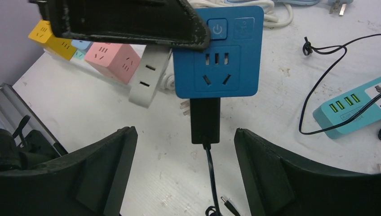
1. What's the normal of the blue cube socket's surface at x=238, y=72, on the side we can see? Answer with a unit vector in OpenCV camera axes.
(-0.05, 0.36, -0.93)
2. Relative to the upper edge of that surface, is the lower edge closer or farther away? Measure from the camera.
farther away
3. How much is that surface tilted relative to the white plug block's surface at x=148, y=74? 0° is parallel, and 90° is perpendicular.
5 degrees
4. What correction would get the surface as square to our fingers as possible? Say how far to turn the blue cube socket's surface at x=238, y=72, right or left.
turn it 4 degrees right
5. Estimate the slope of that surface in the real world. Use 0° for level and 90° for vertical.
42 degrees
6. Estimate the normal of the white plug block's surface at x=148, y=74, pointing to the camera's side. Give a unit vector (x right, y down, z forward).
(-0.12, 0.32, -0.94)
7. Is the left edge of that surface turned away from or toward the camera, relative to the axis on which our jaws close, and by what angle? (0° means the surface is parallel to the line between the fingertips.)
8 degrees away
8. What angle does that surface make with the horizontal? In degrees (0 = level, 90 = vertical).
39 degrees
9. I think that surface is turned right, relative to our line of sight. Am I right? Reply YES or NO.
NO
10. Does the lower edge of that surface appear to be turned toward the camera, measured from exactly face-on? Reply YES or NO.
NO
